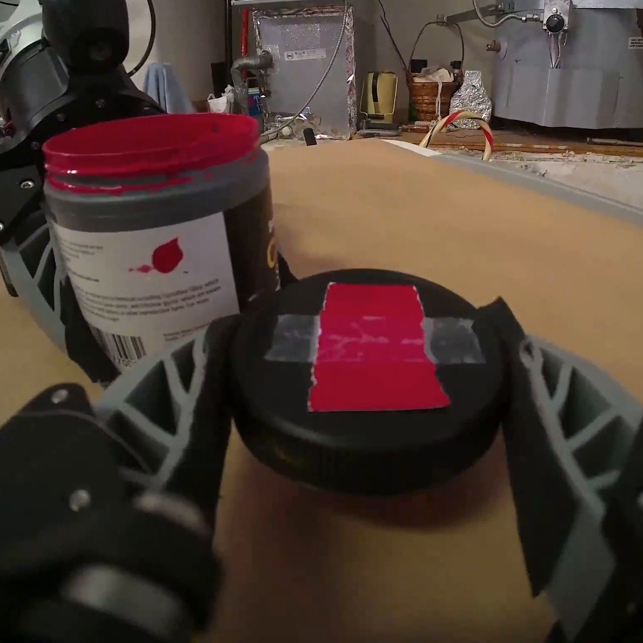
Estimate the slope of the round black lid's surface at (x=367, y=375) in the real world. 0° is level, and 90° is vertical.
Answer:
4 degrees
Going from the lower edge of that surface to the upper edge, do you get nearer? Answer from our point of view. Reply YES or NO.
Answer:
NO
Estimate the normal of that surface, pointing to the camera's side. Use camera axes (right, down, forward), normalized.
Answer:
x=-0.03, y=-0.77, z=-0.64
